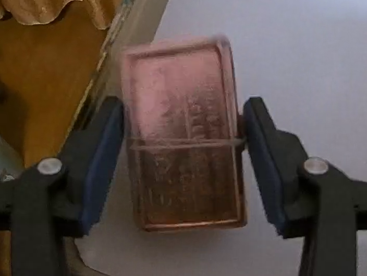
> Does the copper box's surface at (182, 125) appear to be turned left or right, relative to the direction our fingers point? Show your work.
Normal (right, down, forward): x=-0.18, y=0.16, z=-0.97
Fingers: x=-0.01, y=-0.58, z=0.81
Result: Left
